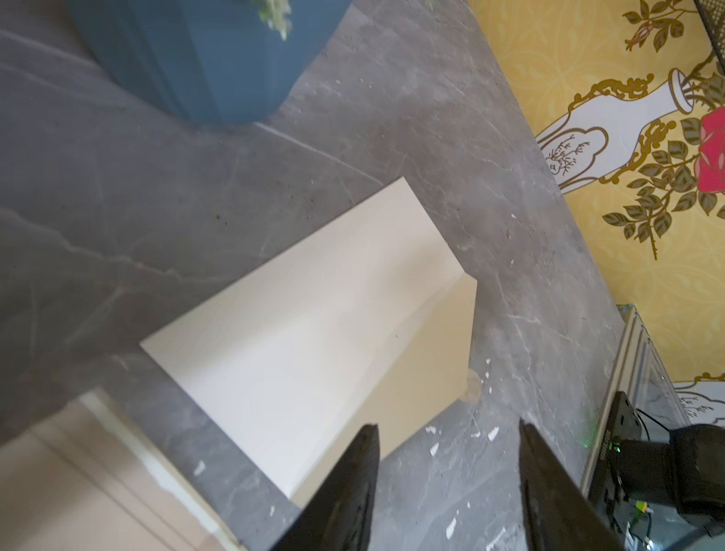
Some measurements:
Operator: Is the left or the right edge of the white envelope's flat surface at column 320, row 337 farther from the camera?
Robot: right
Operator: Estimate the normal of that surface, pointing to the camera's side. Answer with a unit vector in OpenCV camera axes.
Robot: x=0.44, y=-0.27, z=-0.85
